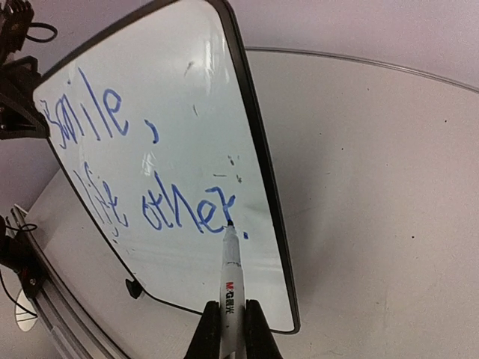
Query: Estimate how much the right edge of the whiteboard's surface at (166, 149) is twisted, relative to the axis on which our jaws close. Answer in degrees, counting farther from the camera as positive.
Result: -22
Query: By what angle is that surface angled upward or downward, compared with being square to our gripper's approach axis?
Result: 9 deg down
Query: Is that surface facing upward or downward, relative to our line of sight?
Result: down
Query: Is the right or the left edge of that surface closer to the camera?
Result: right
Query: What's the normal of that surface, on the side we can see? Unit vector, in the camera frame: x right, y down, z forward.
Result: x=-0.36, y=0.54, z=-0.77
